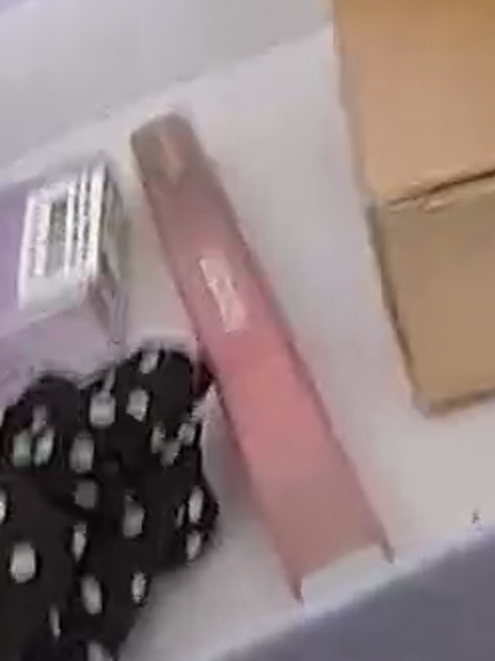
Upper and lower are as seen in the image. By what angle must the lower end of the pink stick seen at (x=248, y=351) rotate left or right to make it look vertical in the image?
Turn it 23 degrees left.
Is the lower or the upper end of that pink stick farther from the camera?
The upper end.
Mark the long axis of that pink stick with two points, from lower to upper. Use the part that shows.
(x=351, y=582) and (x=153, y=120)
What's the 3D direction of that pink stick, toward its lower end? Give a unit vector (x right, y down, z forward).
(0.25, 0.54, -0.81)
